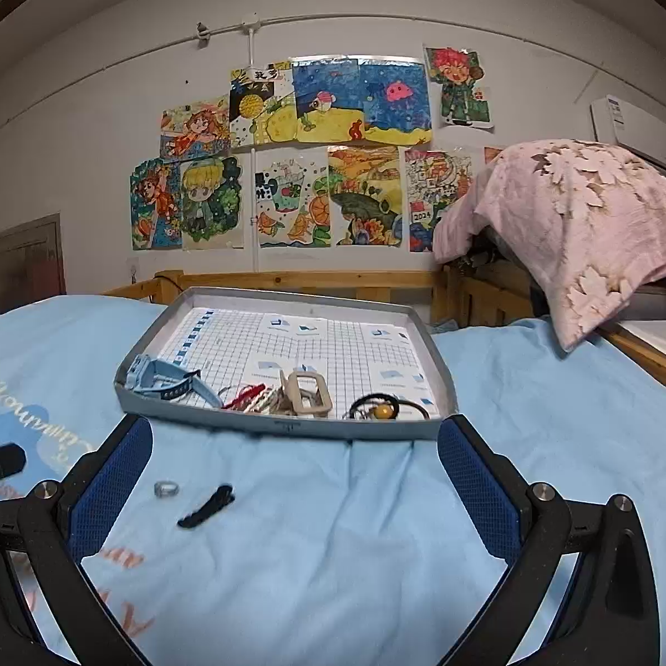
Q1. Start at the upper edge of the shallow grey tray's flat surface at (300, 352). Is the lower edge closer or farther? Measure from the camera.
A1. closer

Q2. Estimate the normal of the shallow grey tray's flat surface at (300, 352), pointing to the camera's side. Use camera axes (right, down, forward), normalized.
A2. x=0.11, y=-0.85, z=-0.51

